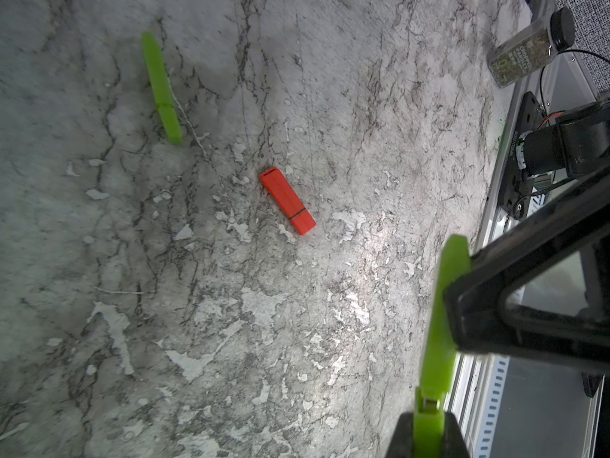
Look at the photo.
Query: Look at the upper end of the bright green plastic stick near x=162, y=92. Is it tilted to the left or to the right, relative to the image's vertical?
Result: Left
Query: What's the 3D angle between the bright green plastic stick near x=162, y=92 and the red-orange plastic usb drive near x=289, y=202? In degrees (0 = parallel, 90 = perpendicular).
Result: 25°
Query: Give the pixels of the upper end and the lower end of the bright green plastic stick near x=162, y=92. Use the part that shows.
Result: x=146, y=32 and x=176, y=145
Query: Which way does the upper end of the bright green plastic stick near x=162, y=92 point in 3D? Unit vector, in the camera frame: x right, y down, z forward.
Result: x=-0.19, y=-0.98, z=0.05
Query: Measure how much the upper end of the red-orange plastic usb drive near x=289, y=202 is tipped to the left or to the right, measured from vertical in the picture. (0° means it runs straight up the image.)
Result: Left by 34°
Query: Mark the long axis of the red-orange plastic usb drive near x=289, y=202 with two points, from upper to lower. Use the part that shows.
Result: x=267, y=169 and x=309, y=231
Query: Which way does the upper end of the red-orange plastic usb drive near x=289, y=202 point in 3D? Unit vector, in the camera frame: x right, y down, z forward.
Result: x=-0.55, y=-0.82, z=-0.11
